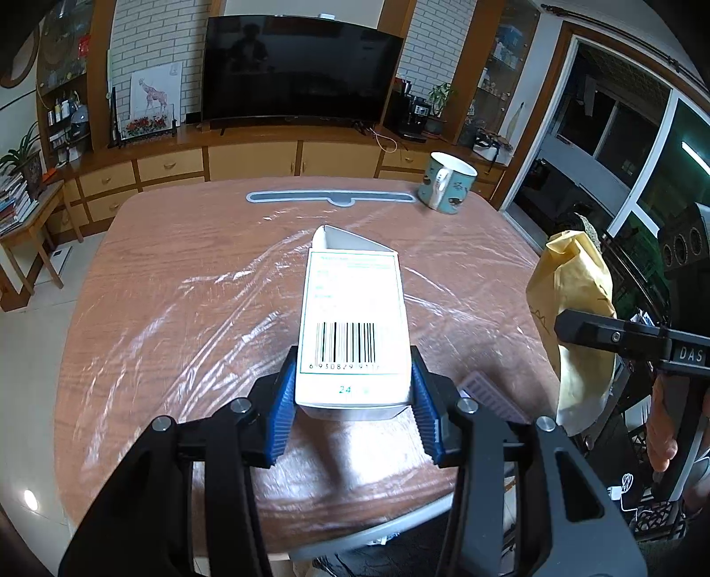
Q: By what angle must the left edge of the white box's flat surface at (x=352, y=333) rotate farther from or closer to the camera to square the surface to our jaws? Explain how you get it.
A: Normal (right, down, forward): [0.09, -0.55, -0.83]
Line between the fingertips: [1.00, 0.01, 0.02]
Result: Turn it farther from the camera by 4 degrees.
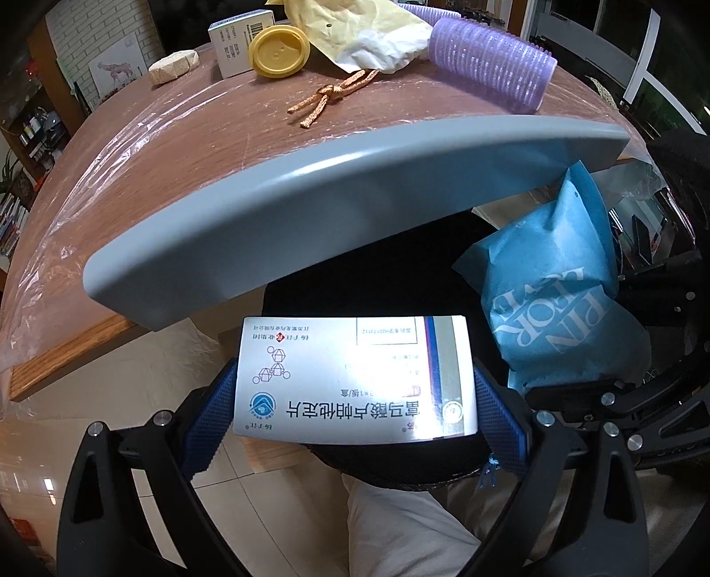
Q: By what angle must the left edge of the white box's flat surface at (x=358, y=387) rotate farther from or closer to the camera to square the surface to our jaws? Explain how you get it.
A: Normal (right, down, forward): [0.00, -0.47, -0.88]
Line between the fingertips: [1.00, 0.01, 0.02]
Result: Turn it closer to the camera by 1 degree.
